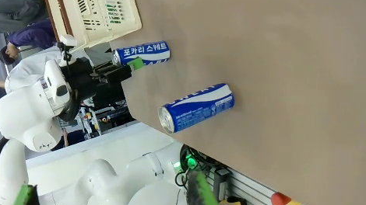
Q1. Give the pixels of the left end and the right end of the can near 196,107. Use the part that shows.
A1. 161,123 and 232,92

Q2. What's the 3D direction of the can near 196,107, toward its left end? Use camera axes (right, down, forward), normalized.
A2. (-0.84, 0.35, -0.42)

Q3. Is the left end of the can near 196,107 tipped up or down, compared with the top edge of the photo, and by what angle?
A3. 24° down

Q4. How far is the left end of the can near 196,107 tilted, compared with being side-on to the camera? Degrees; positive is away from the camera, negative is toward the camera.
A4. -28

